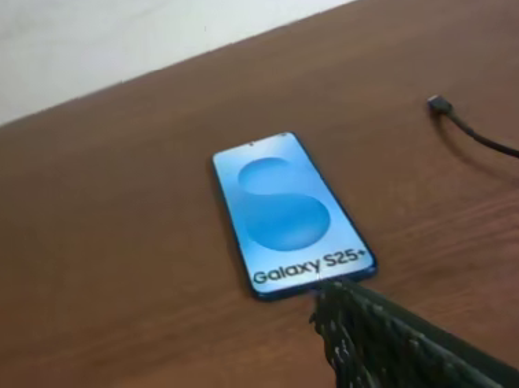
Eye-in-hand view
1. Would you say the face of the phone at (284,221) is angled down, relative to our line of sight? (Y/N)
N
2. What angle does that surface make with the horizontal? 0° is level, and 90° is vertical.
1 degree.
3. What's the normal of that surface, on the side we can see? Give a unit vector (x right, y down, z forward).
(-0.16, -0.73, -0.67)
